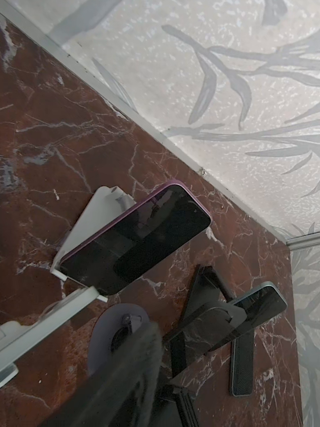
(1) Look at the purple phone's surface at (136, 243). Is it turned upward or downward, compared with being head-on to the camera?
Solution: down
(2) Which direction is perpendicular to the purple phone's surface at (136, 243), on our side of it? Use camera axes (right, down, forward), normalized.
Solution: x=0.06, y=0.60, z=-0.79
